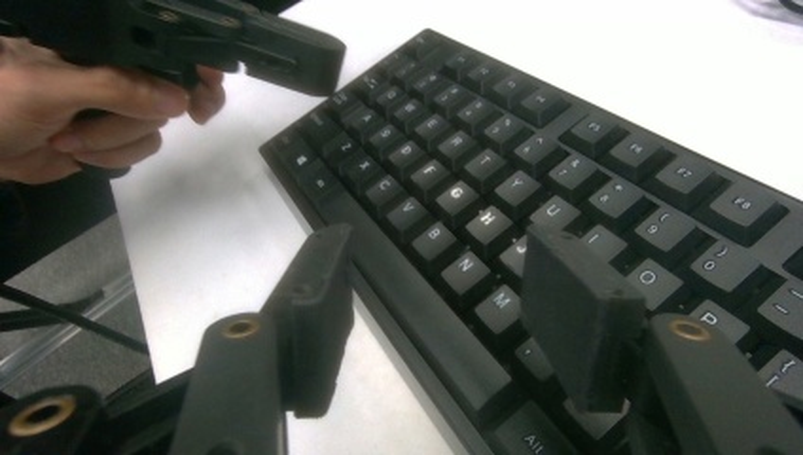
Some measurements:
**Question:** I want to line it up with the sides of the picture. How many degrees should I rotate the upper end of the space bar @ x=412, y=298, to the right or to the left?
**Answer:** turn it right by 37 degrees

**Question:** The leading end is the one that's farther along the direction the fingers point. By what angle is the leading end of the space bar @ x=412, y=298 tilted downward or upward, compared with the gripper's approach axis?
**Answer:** up by 25 degrees

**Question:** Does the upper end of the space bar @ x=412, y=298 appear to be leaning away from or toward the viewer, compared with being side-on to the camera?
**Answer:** away

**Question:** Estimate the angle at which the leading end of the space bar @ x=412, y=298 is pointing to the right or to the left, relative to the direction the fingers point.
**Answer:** left by 32 degrees

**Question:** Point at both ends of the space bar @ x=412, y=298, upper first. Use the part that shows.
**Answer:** x=334, y=194 and x=498, y=413

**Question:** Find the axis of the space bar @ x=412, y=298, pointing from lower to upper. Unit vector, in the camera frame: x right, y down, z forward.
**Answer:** [-0.50, -0.59, 0.63]

